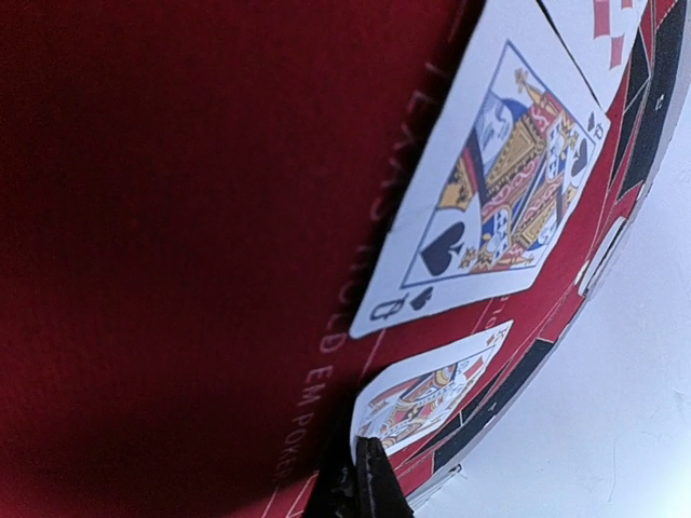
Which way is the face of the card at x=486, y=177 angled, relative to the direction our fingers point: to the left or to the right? Right
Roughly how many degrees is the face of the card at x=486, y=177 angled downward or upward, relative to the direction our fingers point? Down by 17°
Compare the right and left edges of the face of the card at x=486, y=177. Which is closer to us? Left
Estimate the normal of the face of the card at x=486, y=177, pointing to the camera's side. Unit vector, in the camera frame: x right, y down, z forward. [0.57, 0.52, -0.64]
